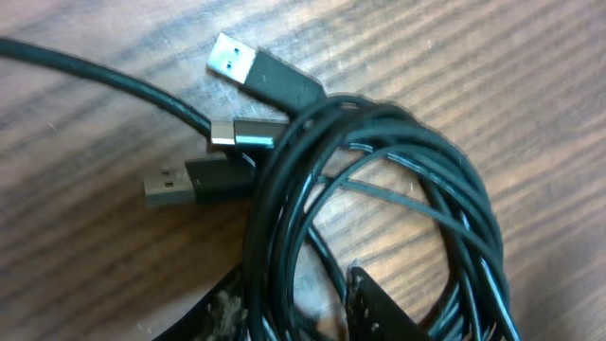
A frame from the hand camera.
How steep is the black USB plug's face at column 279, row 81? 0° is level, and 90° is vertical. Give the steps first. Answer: Normal (right, down, forward): (0.25, 0.03, -0.97)
Up: (0.28, 0.04, -0.96)
Result: 2°
